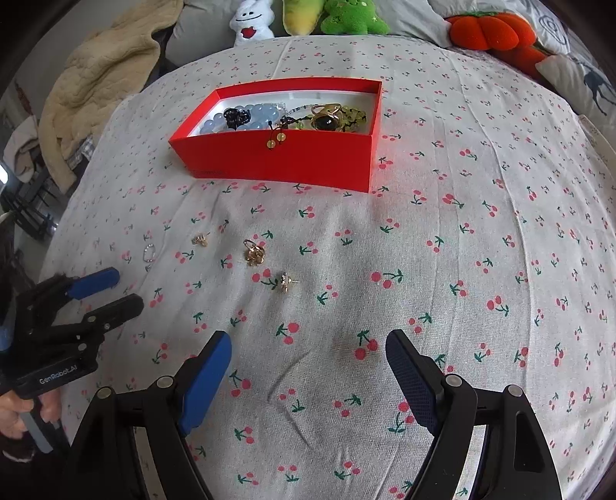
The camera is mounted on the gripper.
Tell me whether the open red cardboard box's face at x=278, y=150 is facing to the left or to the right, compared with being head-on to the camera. to the left
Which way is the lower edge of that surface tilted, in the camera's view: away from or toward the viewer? away from the viewer
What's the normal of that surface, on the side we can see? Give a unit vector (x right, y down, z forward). (-0.28, 0.87, -0.40)
